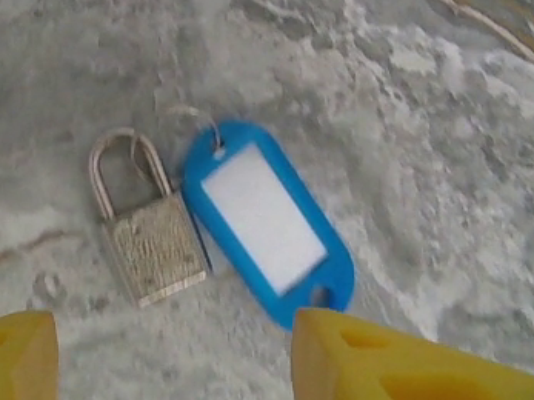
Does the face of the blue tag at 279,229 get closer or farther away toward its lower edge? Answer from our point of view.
farther away
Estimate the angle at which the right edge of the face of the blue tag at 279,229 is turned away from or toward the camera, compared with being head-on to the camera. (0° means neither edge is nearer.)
away by 24 degrees
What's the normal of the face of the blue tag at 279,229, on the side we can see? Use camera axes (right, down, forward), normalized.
(0.38, 0.11, -0.92)
